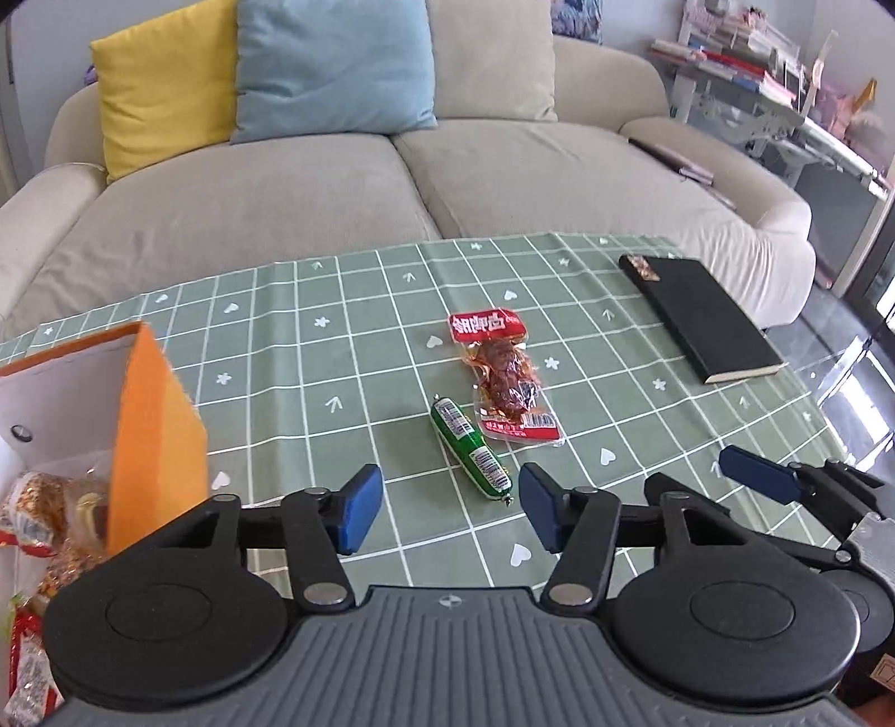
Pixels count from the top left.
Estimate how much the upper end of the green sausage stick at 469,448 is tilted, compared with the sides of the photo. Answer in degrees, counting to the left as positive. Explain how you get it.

Ends: upper 433,397; lower 506,499
Result: 36

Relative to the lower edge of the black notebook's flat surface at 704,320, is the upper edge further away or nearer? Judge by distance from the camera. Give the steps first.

Normal (right, down, forward): (0.06, -0.67, -0.74)
Result: further away

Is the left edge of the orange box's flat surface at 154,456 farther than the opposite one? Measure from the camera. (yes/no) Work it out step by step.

Normal (right, down, forward): (0.94, -0.19, 0.29)
Result: no

